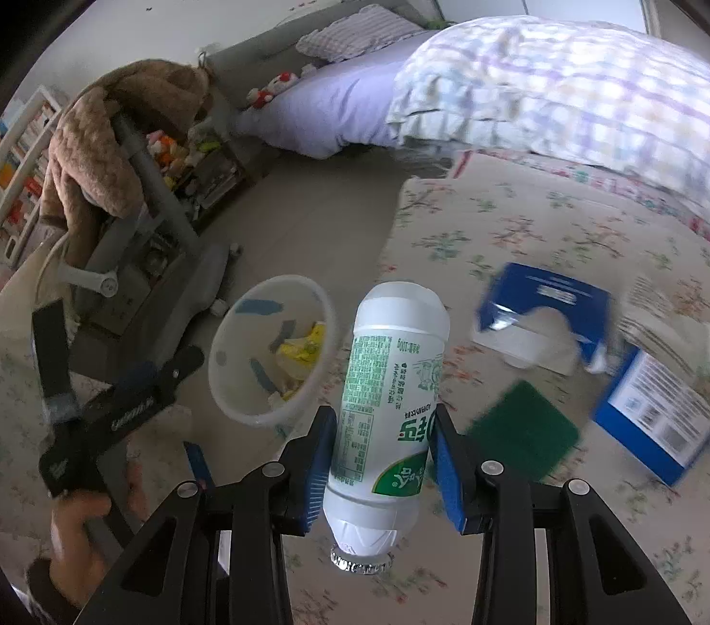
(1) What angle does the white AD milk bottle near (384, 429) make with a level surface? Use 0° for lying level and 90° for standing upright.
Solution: 10°.
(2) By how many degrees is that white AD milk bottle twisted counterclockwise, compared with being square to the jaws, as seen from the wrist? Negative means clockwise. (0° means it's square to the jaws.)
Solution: -11
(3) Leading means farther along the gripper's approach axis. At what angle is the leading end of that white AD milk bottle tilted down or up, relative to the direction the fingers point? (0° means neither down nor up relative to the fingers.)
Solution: 62° up.
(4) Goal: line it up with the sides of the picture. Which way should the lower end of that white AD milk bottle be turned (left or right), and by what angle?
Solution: Turn it 10° right.
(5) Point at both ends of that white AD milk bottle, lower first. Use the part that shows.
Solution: (357, 572) and (408, 282)
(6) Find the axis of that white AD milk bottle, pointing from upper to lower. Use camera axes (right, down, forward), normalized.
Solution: (-0.20, 0.94, -0.29)
